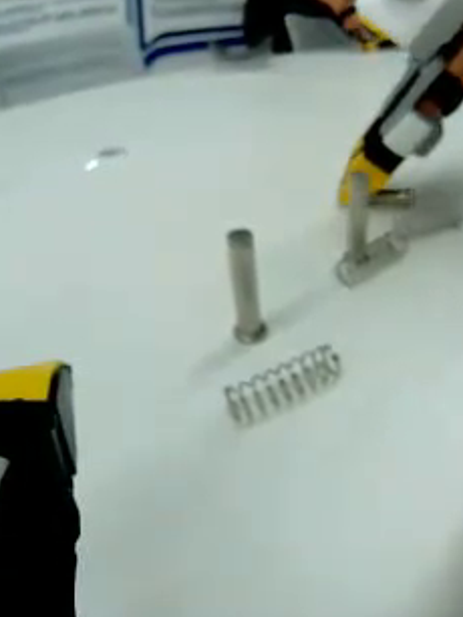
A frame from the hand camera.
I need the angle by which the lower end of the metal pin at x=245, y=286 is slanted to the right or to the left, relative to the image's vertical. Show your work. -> Ends: lower x=251, y=343; upper x=239, y=229
Result: 6° right
